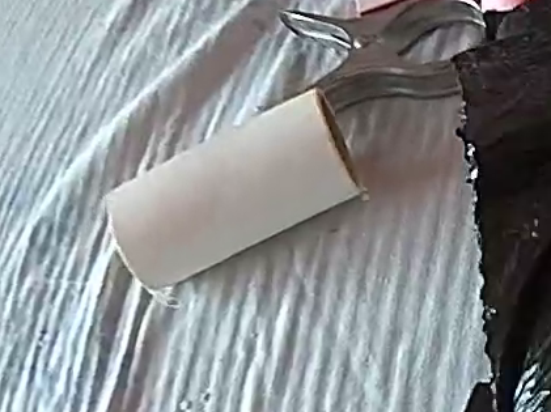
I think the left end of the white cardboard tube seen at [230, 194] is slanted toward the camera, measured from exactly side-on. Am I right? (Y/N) N
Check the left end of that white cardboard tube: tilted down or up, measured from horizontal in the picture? Down.
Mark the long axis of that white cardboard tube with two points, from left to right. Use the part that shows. [120, 255] and [342, 136]
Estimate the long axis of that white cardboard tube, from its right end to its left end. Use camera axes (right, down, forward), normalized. (-0.87, 0.44, 0.22)
